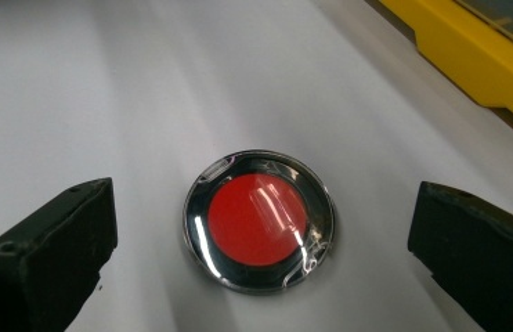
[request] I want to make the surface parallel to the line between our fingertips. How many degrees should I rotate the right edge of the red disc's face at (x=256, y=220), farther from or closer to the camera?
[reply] turn it farther from the camera by 3°
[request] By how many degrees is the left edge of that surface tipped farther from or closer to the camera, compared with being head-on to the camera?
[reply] closer by 2°
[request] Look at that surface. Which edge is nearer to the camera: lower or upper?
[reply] lower
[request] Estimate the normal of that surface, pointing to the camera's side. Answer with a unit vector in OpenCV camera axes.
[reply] [0.02, -0.49, -0.87]
